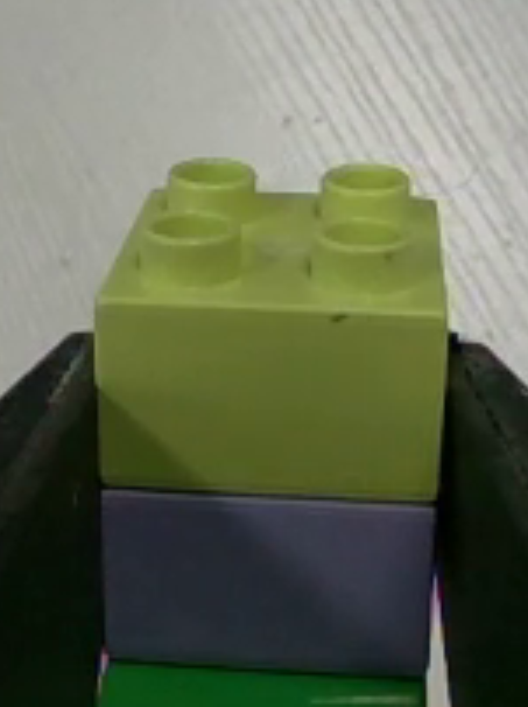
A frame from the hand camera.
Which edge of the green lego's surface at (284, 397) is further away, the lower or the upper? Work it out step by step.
Normal (right, down, forward): x=-0.08, y=0.42, z=-0.90
Result: the lower edge
